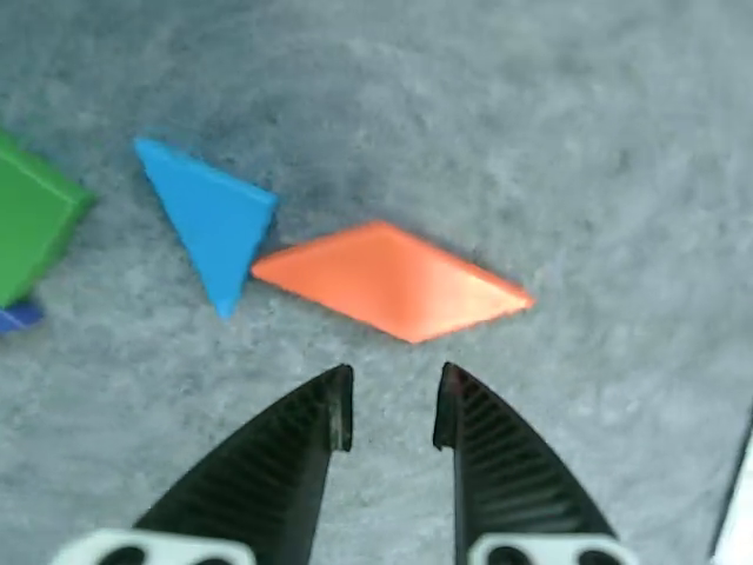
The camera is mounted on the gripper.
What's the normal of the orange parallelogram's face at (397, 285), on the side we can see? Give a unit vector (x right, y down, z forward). x=0.04, y=0.35, z=-0.94
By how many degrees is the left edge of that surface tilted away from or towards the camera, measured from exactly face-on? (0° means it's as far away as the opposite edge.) 4° towards the camera
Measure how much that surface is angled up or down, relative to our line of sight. 21° down
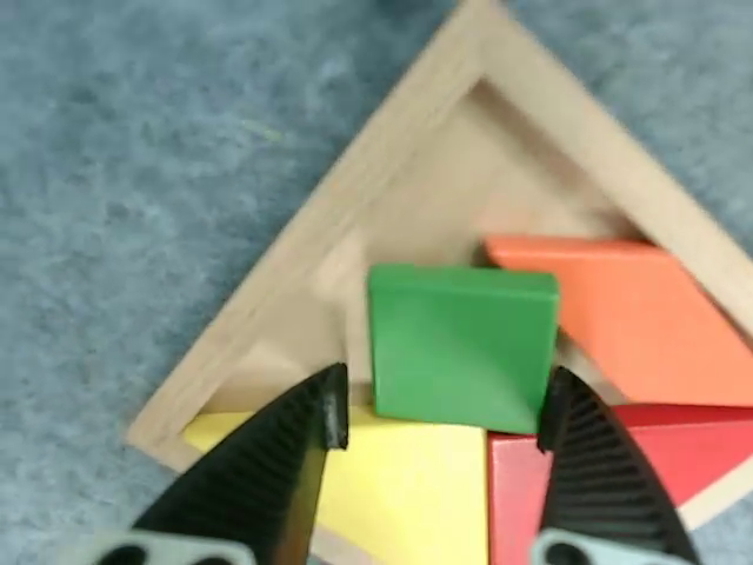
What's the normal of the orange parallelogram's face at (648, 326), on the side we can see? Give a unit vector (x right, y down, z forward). x=-0.10, y=0.43, z=-0.90
